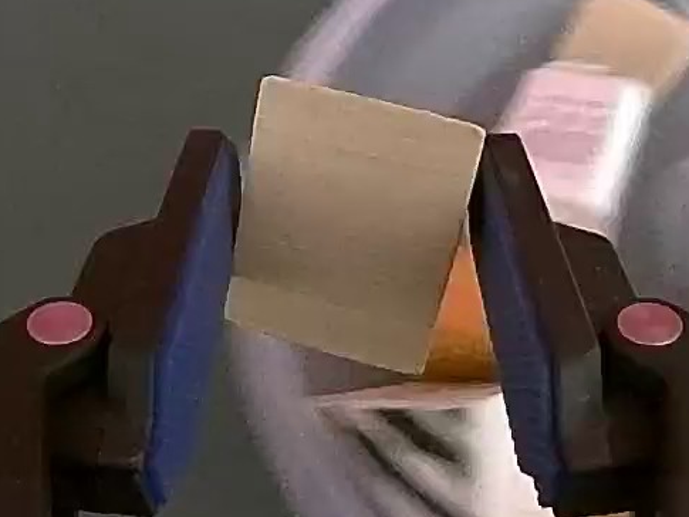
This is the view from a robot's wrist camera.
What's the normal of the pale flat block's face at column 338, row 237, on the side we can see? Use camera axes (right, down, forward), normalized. [-0.32, 0.43, -0.84]
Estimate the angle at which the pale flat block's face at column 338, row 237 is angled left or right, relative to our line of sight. left by 21 deg
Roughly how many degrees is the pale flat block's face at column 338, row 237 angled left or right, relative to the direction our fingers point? left by 19 deg
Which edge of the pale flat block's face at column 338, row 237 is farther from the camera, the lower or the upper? the lower edge
